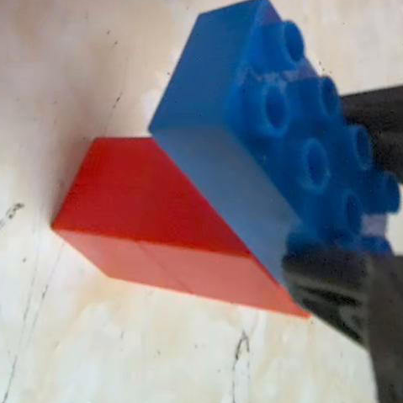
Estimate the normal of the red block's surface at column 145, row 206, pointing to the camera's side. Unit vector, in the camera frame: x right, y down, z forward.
x=-0.52, y=-0.44, z=-0.73
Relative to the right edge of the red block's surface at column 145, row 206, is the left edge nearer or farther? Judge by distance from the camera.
farther
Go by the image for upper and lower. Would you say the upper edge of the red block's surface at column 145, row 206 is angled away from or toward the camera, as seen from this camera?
away
